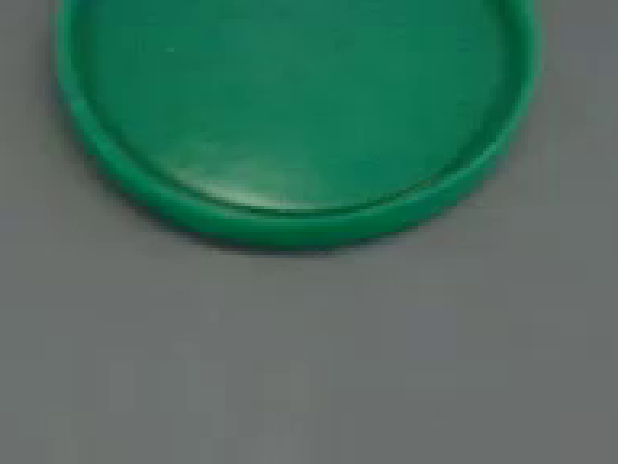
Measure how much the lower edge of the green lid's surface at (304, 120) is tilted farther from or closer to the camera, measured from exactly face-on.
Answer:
44 degrees closer
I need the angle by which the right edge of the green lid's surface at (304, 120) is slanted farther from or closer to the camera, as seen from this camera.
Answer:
5 degrees farther
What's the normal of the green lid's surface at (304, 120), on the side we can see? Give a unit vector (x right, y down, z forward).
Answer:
[0.07, -0.65, -0.75]
